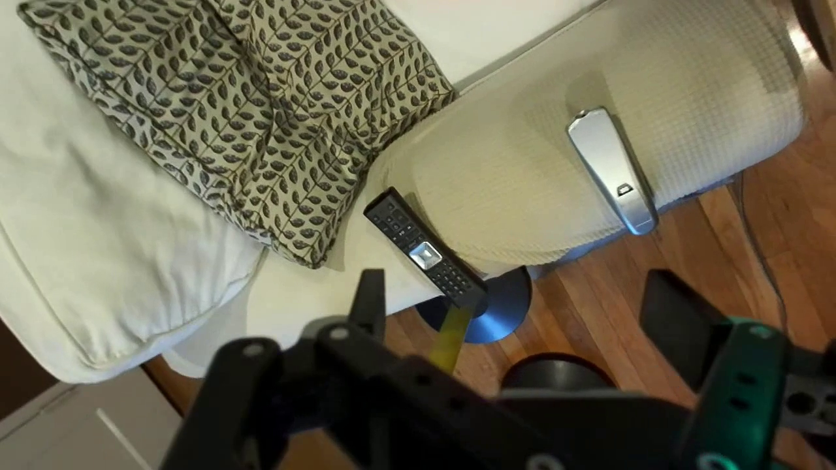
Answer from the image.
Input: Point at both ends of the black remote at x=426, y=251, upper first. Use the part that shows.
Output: x=374, y=198 and x=477, y=303
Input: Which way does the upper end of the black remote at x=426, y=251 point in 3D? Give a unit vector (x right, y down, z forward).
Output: (-0.67, -0.69, -0.28)
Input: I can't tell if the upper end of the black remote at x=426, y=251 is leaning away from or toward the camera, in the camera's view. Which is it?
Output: Toward the camera
